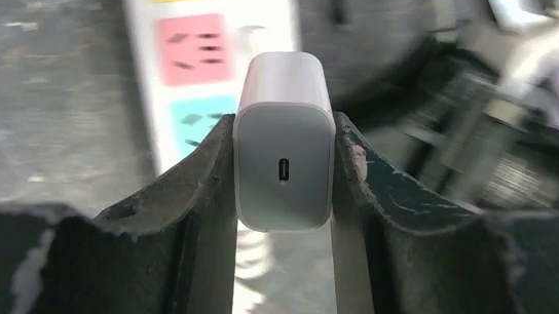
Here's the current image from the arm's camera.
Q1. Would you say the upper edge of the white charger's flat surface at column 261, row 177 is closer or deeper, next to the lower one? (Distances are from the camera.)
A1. Closer

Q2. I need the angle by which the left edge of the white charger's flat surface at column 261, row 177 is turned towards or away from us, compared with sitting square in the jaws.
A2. 1 degree towards

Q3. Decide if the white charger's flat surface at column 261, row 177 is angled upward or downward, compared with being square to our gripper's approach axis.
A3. Up

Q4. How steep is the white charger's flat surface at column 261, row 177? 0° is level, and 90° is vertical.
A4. 39 degrees

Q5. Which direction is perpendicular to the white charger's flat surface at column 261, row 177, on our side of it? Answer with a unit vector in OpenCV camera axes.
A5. x=0.00, y=0.47, z=-0.88

